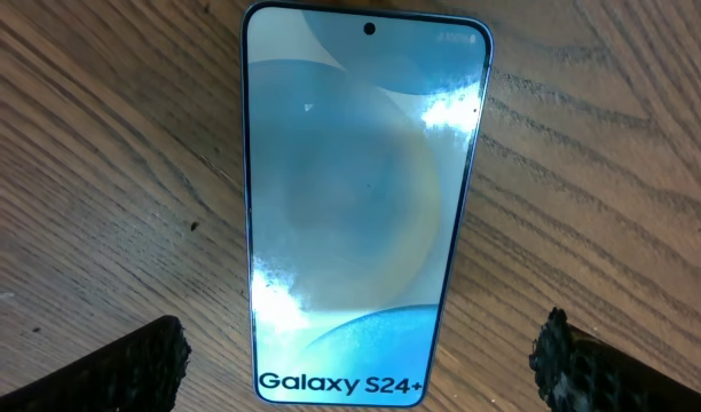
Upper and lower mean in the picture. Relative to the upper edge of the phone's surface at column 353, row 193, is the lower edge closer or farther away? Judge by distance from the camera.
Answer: Farther away.
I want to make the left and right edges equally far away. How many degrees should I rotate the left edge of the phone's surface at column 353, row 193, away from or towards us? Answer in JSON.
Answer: {"turn": "none", "degrees": 0}
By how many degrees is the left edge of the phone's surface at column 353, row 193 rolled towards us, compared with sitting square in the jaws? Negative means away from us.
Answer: 2
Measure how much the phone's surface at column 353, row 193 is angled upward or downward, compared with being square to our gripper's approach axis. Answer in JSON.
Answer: {"direction": "up", "degrees": 4}
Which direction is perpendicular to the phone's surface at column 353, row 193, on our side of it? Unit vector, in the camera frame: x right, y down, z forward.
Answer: x=-0.01, y=0.37, z=-0.93
